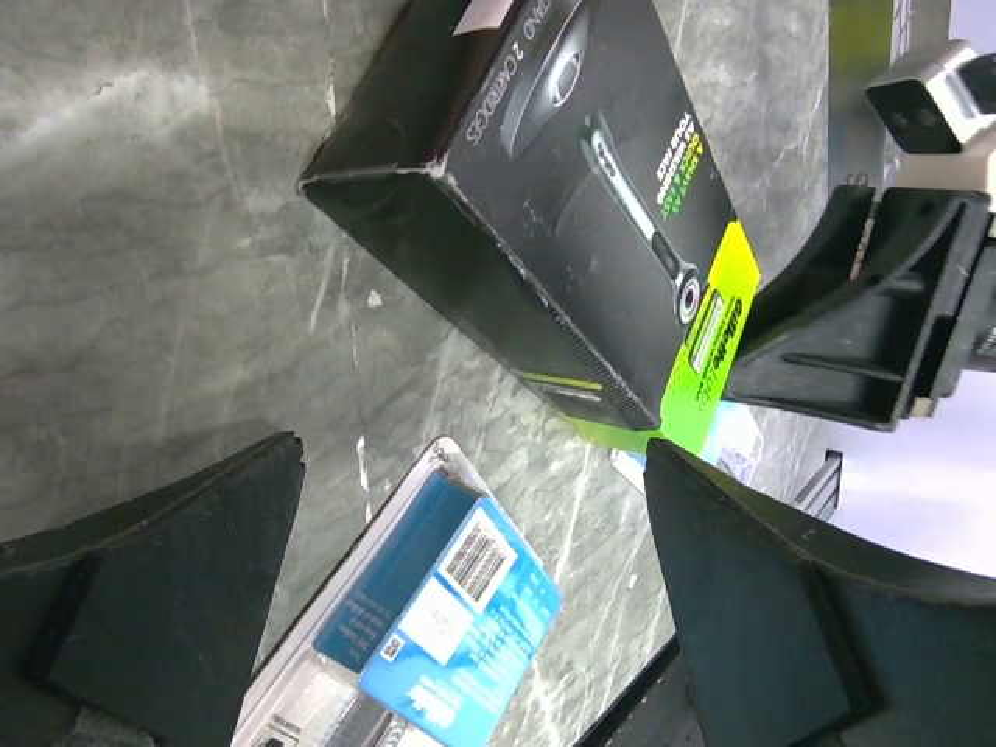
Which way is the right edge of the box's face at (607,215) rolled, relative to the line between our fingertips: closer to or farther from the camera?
farther
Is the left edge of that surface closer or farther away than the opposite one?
closer
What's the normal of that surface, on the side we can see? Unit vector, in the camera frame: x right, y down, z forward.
(0.74, 0.15, -0.65)
